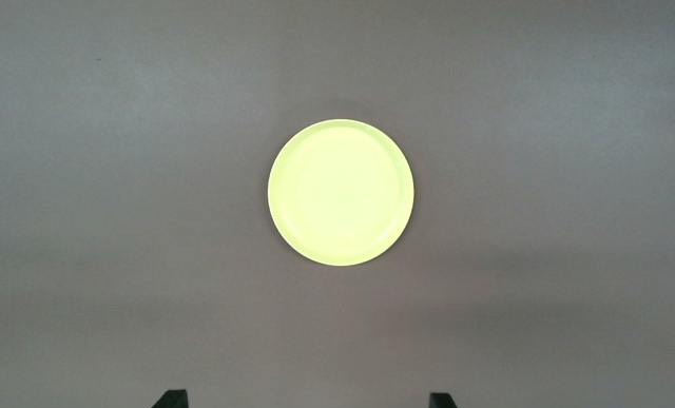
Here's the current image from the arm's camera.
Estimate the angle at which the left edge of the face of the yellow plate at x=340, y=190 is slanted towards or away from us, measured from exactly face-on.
away from us by 1°
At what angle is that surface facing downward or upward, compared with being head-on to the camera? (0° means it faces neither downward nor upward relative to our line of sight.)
downward by 3°
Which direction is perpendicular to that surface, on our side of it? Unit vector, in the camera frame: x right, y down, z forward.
[-0.03, 0.09, -1.00]
